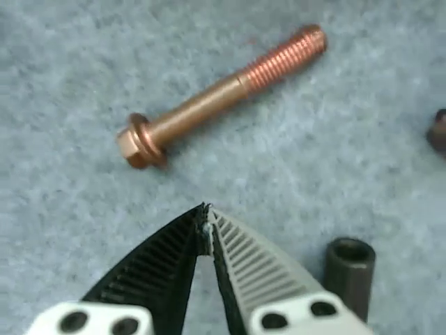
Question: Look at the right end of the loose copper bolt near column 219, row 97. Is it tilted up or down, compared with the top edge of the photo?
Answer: Up.

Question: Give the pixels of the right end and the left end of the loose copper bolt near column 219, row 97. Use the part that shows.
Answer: column 325, row 34 and column 121, row 154

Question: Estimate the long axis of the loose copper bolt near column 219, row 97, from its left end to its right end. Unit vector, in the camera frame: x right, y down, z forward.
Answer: (0.87, -0.47, -0.17)

